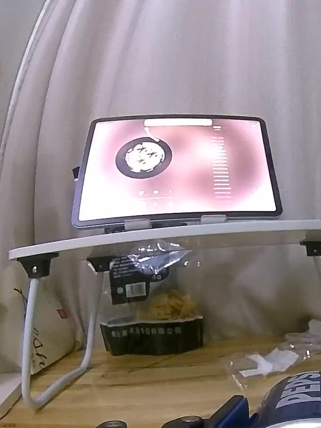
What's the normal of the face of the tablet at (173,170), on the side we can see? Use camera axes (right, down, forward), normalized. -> x=-0.01, y=-0.55, z=-0.83
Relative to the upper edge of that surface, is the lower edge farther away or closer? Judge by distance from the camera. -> closer
